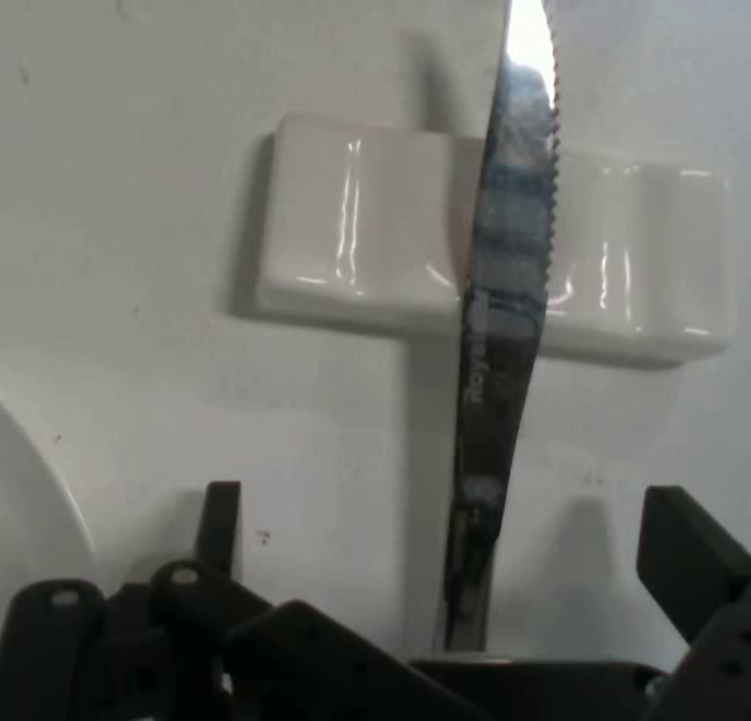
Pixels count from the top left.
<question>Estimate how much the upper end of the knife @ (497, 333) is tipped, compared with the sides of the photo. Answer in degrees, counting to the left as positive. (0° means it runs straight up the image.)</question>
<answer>-7</answer>
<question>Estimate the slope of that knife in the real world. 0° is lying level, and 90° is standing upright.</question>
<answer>9 degrees</answer>
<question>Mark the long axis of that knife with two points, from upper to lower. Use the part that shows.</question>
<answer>(539, 0) and (459, 651)</answer>
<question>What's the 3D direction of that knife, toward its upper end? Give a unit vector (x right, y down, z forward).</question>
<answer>(0.12, -0.99, -0.02)</answer>
